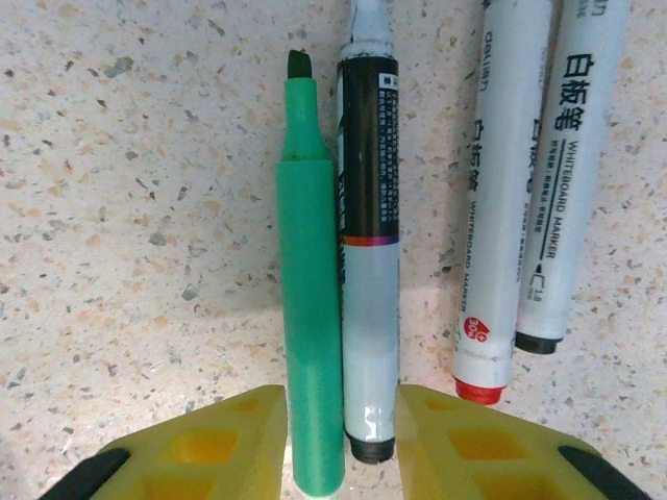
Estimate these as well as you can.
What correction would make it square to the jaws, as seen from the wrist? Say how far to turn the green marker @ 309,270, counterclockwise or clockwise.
Turn it 2 degrees clockwise
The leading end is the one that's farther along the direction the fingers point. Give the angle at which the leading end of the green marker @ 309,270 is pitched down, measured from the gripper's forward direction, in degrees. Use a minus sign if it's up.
-73
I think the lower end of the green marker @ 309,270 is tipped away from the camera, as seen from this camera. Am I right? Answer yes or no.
Yes
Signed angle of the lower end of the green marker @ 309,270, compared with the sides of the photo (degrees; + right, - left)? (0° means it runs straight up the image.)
3
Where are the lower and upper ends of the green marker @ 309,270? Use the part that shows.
323,499 and 297,50
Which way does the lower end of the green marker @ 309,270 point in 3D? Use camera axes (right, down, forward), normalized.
x=0.05, y=0.99, z=0.15
